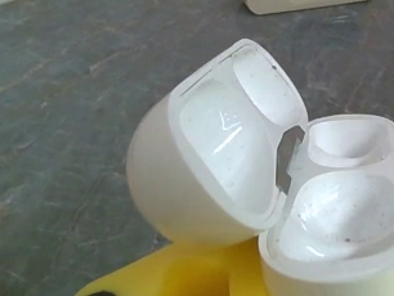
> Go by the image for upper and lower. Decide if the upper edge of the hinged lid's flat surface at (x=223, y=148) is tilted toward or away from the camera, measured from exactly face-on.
Away from the camera.
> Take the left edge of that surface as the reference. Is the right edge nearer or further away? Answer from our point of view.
Further away.
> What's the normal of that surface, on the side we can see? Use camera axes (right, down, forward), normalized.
x=0.68, y=-0.56, z=-0.47
